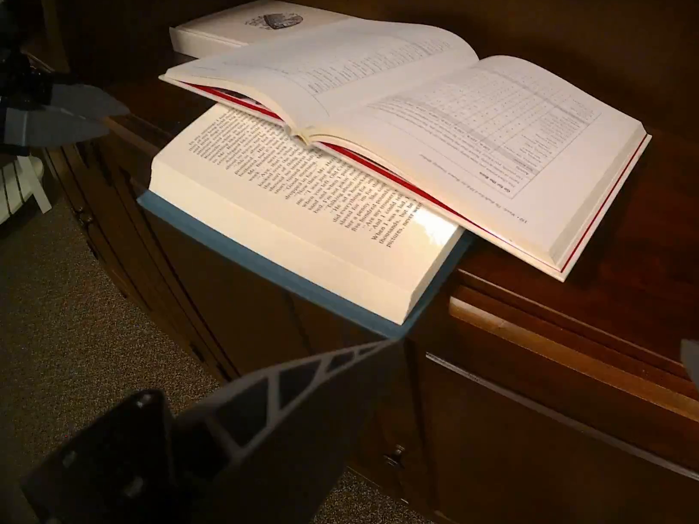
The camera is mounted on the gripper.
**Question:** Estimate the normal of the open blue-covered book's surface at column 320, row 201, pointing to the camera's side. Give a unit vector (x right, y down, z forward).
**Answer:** x=-0.29, y=-0.49, z=-0.82

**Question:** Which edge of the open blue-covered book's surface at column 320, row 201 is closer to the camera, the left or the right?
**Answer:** The right edge

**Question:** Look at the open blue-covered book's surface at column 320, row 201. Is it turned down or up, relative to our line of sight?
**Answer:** Up

